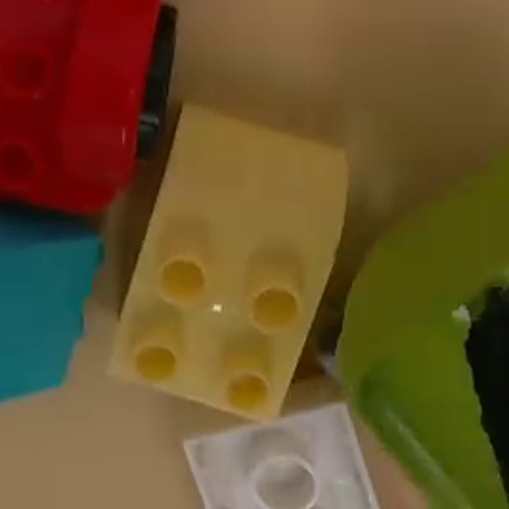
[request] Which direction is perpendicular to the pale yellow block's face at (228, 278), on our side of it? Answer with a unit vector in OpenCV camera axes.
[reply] x=0.03, y=0.41, z=-0.91
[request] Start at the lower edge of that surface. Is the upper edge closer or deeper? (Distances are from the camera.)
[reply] closer
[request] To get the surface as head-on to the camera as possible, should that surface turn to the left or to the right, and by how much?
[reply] 0°
